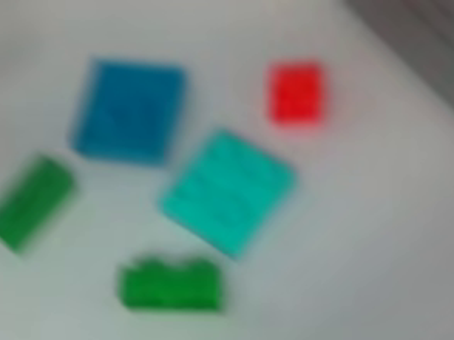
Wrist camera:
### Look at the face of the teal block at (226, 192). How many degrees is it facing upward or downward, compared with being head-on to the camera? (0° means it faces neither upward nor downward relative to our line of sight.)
26 degrees up

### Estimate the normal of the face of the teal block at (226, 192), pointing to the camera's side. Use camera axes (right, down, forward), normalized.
(-0.10, -0.46, -0.88)

